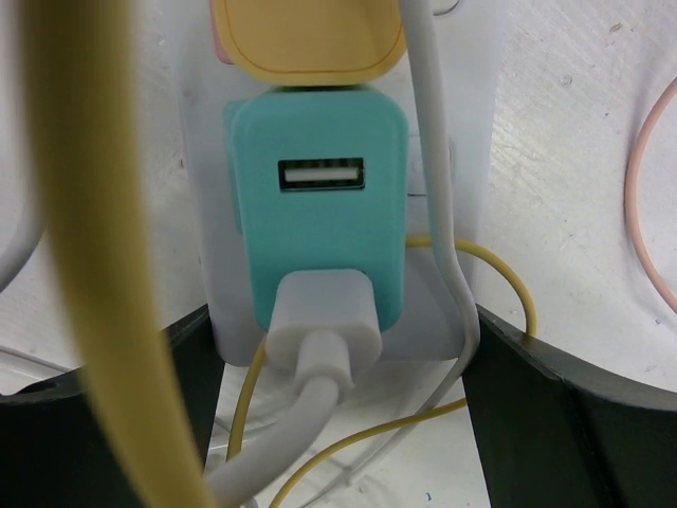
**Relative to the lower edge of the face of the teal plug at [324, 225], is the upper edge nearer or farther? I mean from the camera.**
nearer

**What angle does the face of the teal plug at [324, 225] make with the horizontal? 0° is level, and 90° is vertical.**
2°

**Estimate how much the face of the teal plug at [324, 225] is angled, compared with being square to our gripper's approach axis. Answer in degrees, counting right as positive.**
3

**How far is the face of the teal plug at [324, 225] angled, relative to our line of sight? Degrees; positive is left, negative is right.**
0

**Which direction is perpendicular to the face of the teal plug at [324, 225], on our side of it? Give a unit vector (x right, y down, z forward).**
(0.03, 0.34, -0.94)

